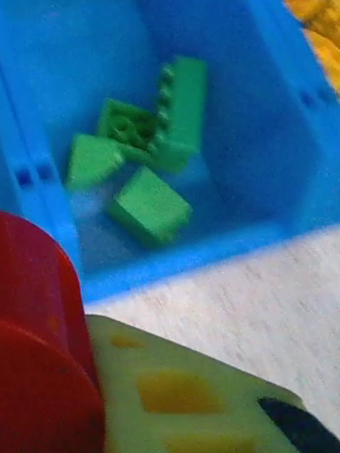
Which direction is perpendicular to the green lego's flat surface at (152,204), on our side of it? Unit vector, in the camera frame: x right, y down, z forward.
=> x=0.29, y=-0.18, z=-0.94
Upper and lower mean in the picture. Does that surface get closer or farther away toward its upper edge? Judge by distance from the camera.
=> farther away
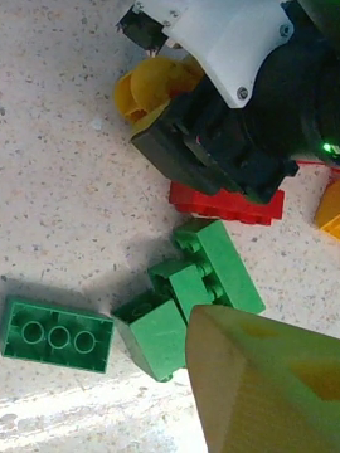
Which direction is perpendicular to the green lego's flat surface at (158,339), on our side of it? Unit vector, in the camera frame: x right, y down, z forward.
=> x=0.43, y=0.04, z=-0.90
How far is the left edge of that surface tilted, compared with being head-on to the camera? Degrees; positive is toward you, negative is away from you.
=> 24
